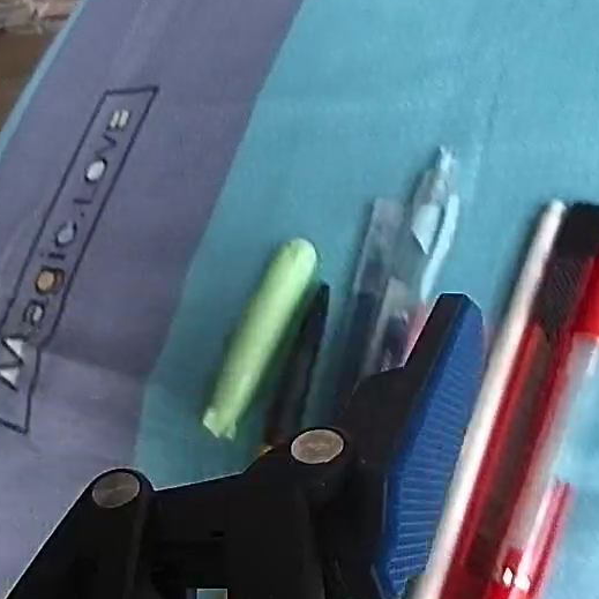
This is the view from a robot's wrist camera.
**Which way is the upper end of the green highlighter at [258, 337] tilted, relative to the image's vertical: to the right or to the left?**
Right.

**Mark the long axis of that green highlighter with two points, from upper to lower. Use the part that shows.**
[308, 241] and [212, 434]

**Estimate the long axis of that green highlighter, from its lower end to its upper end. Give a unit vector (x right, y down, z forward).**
x=0.47, y=-0.87, z=0.15

